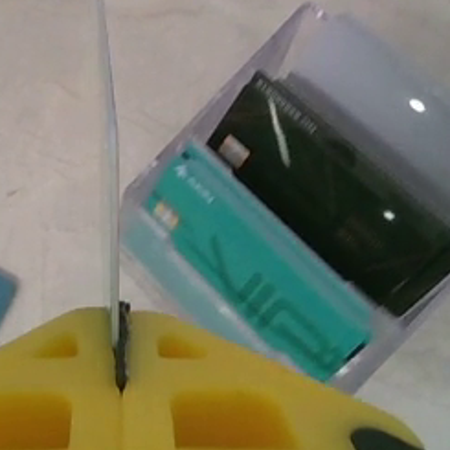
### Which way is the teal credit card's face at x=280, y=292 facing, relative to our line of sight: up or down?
down

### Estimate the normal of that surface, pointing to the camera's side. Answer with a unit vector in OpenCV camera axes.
(-0.31, 0.19, -0.93)

